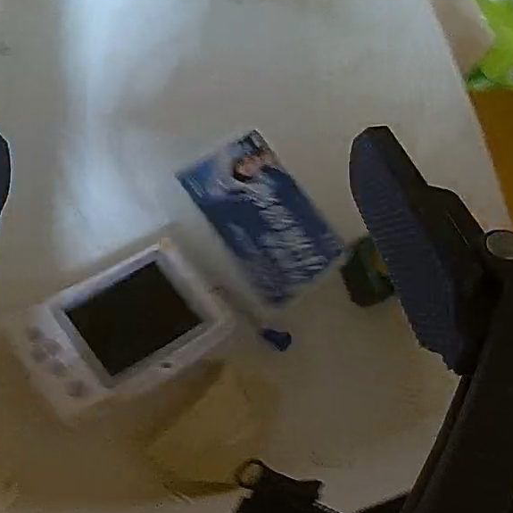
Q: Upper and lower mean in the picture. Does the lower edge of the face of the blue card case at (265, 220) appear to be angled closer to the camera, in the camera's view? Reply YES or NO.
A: YES
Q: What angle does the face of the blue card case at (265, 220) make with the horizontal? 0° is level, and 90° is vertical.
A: 3 degrees
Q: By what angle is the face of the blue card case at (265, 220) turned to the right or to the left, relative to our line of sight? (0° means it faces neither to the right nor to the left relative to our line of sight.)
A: 21 degrees right
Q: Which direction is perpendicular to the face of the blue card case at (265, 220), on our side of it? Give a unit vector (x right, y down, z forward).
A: [0.34, -0.24, -0.91]
